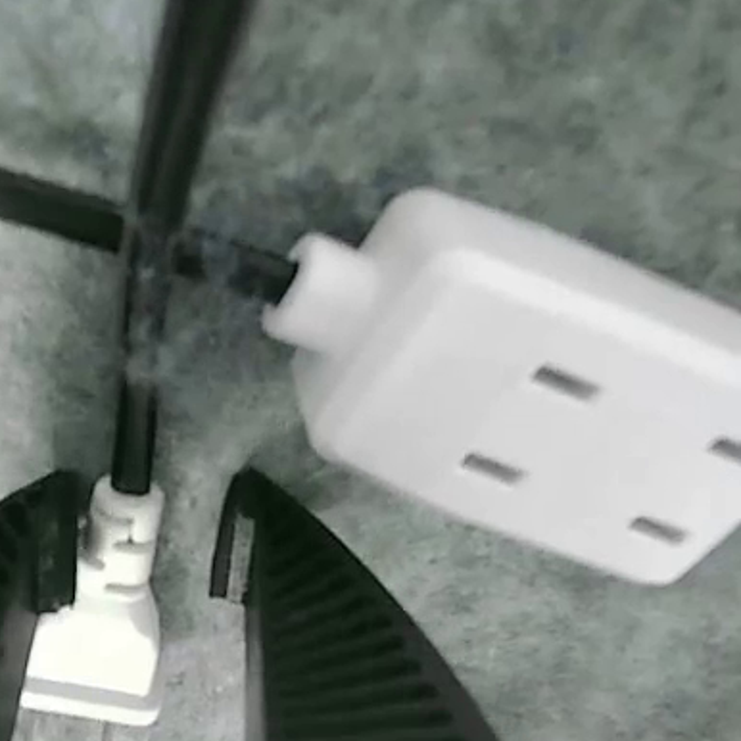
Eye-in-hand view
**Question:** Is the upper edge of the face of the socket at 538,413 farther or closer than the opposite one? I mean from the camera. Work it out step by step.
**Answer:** Normal (right, down, forward): [0.16, 0.57, -0.81]
Result: closer

